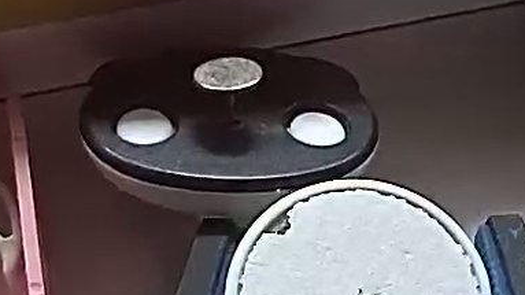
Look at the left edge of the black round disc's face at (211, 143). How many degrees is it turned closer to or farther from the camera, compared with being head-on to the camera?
3 degrees closer
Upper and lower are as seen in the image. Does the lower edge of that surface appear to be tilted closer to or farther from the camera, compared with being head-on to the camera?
Closer
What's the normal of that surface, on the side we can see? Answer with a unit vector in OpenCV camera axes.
[0.08, -0.70, -0.71]
